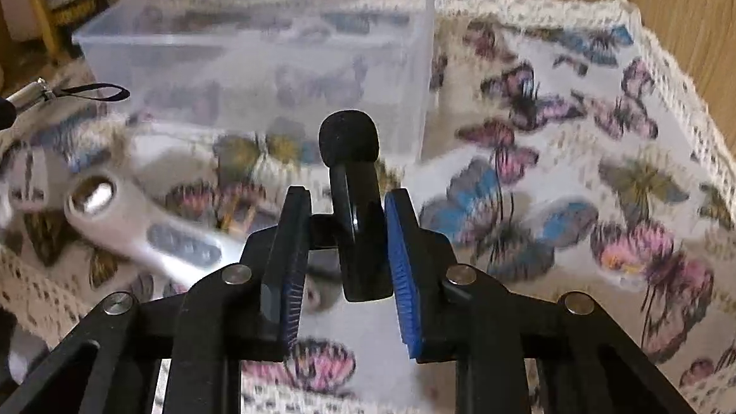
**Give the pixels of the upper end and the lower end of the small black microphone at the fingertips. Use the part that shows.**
348,110 and 367,300

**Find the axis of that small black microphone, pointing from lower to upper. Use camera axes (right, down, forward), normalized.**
x=-0.10, y=-0.96, z=0.26

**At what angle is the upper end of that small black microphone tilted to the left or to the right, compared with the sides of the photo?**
Left by 6 degrees.

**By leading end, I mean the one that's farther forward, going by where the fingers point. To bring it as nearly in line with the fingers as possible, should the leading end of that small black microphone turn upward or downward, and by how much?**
Turn it down by 45 degrees.

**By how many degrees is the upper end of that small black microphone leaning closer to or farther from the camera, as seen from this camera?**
Farther by 16 degrees.

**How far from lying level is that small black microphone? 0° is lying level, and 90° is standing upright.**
23 degrees.

